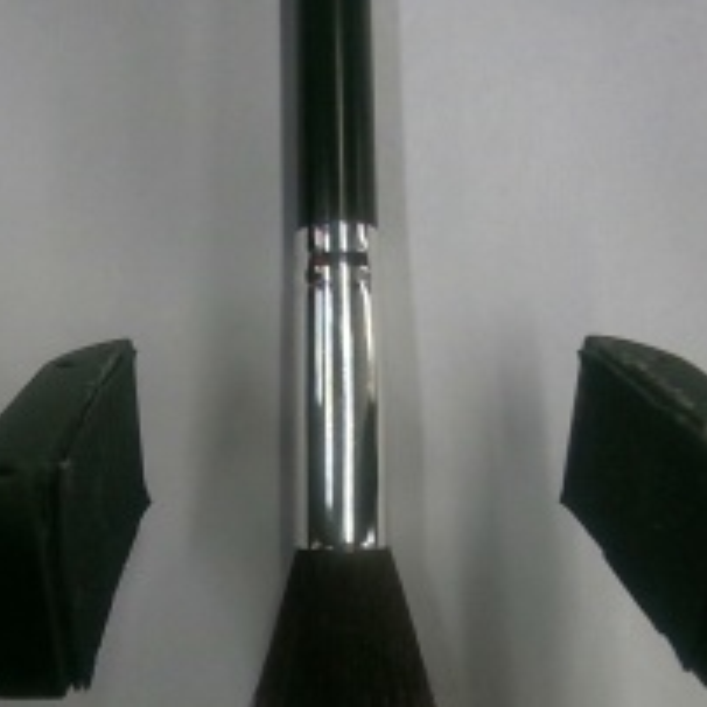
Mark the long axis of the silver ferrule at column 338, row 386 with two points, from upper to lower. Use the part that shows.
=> column 338, row 222 and column 338, row 548
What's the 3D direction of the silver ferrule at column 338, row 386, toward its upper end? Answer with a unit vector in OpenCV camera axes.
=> (-0.01, -0.97, 0.23)
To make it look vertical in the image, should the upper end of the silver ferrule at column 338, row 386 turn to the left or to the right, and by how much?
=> 0°
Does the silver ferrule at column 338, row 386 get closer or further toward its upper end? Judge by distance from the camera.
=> further
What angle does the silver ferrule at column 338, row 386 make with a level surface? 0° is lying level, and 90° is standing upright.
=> 5°
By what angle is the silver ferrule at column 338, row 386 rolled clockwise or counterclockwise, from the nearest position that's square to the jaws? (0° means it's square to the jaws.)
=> 0°
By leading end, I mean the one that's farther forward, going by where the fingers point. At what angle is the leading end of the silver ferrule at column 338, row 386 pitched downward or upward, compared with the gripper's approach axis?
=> up by 64°
